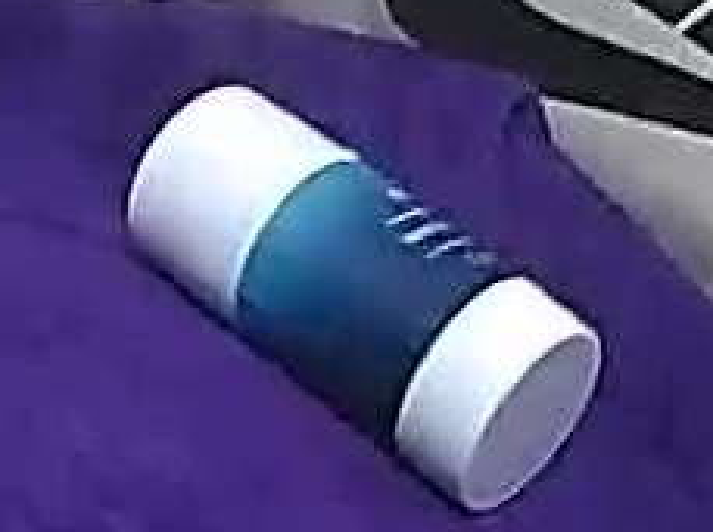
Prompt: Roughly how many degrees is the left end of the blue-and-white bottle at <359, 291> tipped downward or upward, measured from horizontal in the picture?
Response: Up by 36 deg

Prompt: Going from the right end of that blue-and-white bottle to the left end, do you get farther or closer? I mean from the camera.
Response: Farther

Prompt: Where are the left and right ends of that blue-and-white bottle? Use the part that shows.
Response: <147, 142> and <563, 449>

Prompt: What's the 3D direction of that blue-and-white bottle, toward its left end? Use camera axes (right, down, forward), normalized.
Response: (-0.74, -0.52, 0.41)

